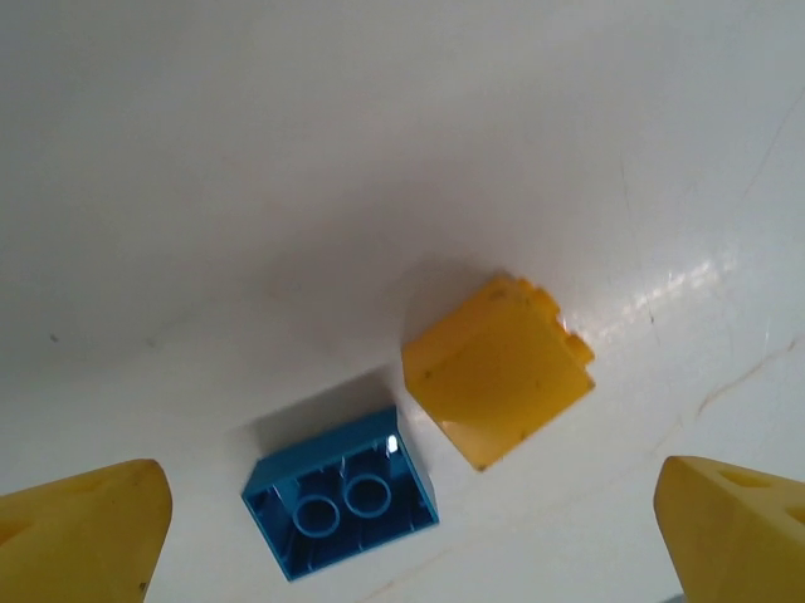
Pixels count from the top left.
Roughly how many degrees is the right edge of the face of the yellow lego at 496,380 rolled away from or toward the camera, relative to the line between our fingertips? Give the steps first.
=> Normal (right, down, forward): (0.05, 0.21, -0.98)
Line between the fingertips: (1.00, -0.02, -0.02)
Result: 4° away
